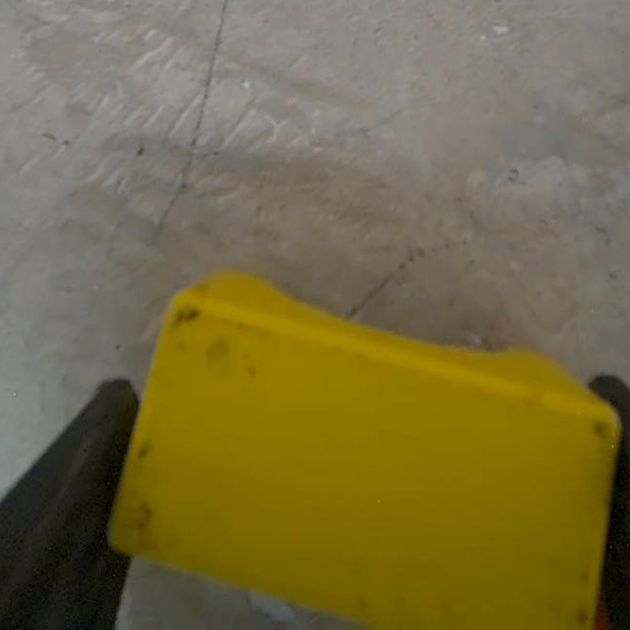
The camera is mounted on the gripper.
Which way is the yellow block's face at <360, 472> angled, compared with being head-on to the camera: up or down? down
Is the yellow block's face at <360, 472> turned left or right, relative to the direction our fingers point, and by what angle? 2° left
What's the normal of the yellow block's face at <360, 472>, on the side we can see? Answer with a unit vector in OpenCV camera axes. (-0.08, 0.16, -0.98)
